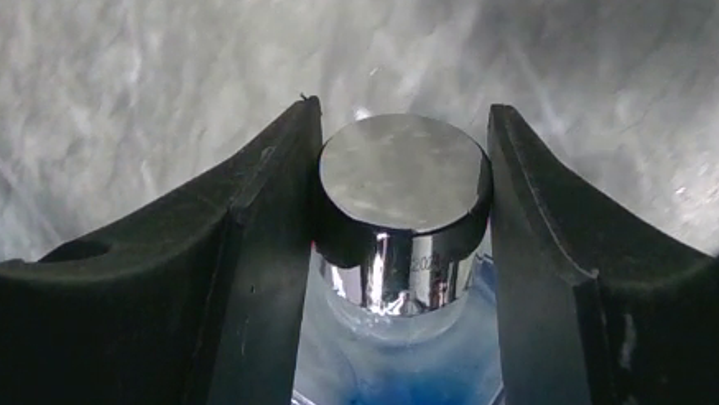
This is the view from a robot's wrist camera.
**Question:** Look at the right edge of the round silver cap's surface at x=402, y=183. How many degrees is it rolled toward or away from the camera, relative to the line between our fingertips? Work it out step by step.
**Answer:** Normal (right, down, forward): x=-0.01, y=-0.67, z=-0.74
Line between the fingertips: x=0.99, y=0.01, z=-0.11
Result: 3° away

